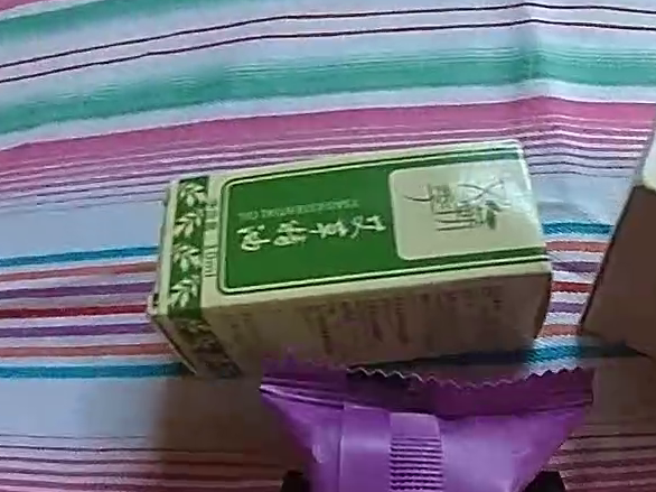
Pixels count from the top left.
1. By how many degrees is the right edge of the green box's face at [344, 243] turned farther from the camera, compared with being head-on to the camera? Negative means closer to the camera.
-9
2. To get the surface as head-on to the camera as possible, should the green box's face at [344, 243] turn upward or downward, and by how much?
turn it 32° downward
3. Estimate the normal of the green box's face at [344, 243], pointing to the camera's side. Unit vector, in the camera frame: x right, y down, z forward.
(-0.16, -0.52, -0.84)
